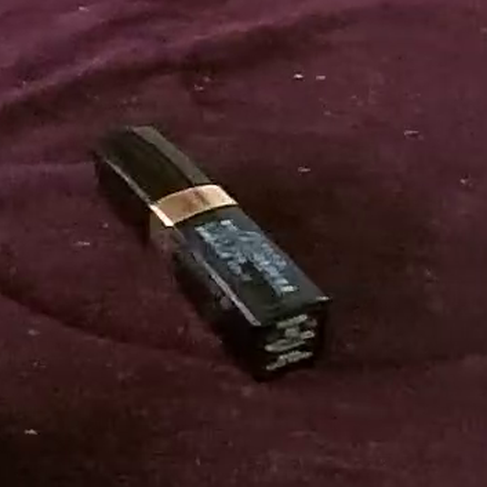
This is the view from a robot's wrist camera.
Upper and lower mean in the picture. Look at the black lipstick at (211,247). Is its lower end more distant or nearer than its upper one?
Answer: Nearer
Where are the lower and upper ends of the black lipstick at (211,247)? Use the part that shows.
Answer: (306,366) and (108,134)
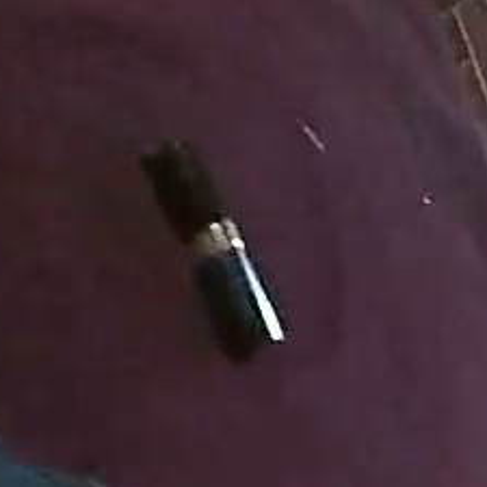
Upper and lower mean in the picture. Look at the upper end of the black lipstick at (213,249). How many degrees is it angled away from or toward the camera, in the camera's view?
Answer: Away by 5 deg
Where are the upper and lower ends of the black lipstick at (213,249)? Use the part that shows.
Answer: (160,145) and (262,355)
